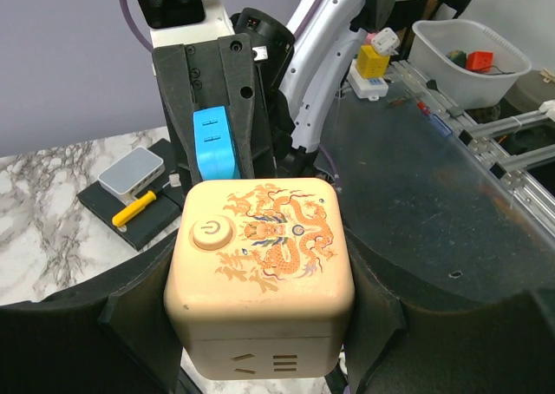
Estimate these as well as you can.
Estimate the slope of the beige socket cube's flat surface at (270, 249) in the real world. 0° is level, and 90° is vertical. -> 9°
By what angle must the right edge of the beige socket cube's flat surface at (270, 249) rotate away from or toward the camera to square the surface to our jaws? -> 0°
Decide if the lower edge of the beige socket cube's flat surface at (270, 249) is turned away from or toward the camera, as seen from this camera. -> toward
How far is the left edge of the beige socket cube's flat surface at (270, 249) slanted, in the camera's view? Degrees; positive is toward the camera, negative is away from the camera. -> -2
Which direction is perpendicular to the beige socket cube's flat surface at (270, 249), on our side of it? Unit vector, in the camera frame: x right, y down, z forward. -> x=-0.01, y=-0.70, z=-0.71
